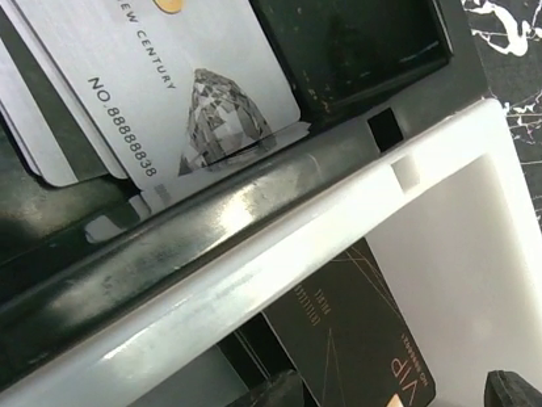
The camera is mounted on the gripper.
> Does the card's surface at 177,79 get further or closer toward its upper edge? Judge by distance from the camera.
Further
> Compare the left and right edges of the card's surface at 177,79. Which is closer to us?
Left
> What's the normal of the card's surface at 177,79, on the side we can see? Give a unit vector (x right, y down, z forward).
(0.41, -0.09, -0.91)
